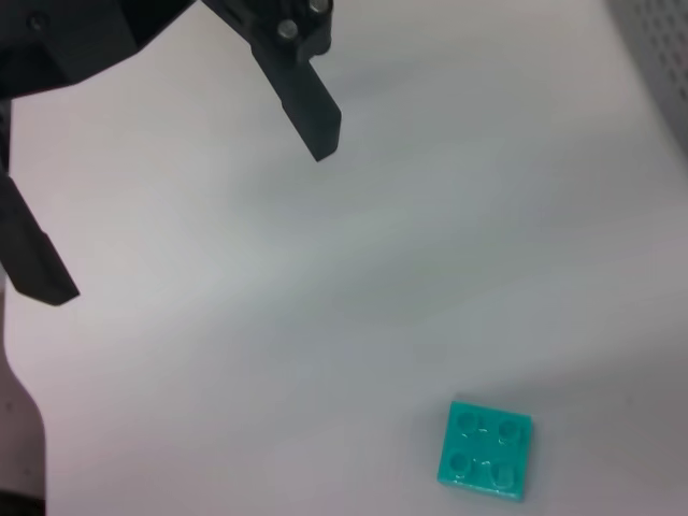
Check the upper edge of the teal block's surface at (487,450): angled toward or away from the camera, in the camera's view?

away from the camera

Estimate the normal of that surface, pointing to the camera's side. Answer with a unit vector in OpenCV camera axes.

[-0.25, -0.50, -0.83]

